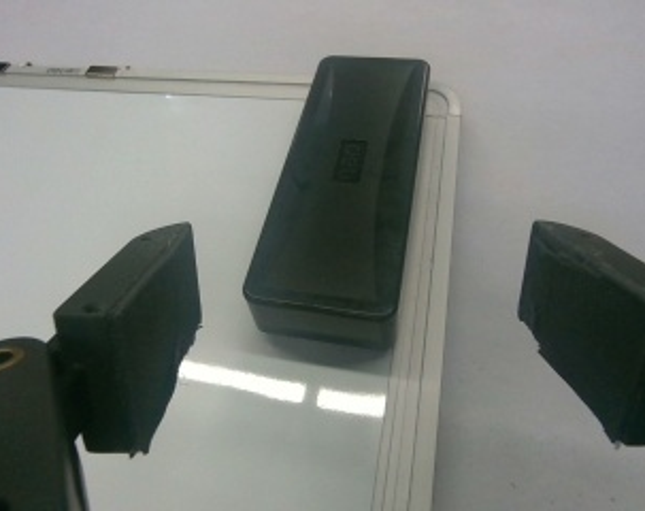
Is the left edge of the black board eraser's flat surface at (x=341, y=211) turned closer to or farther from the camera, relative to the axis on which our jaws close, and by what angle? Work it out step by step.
Normal (right, down, forward): (-0.10, -0.52, -0.85)
Line between the fingertips: (1.00, 0.01, 0.00)
Result: farther by 6 degrees

